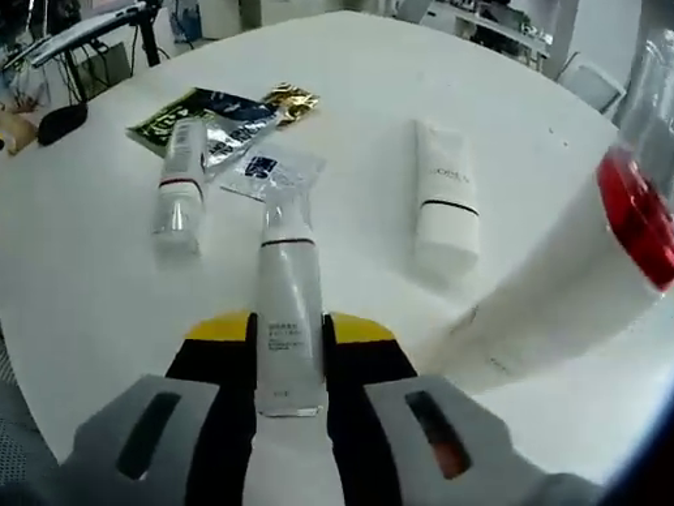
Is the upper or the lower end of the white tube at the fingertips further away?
Upper
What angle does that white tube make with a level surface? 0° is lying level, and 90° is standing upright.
2 degrees
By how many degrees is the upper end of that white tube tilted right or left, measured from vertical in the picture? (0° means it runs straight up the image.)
Left by 2 degrees
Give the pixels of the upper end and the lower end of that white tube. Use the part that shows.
286,196 and 294,415
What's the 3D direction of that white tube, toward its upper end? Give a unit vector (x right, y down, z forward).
x=-0.14, y=-0.83, z=0.54
